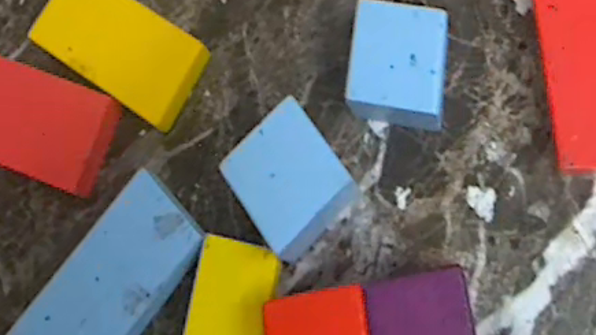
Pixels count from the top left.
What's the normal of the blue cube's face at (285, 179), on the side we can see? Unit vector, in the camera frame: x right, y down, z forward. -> [-0.16, -0.13, -0.98]
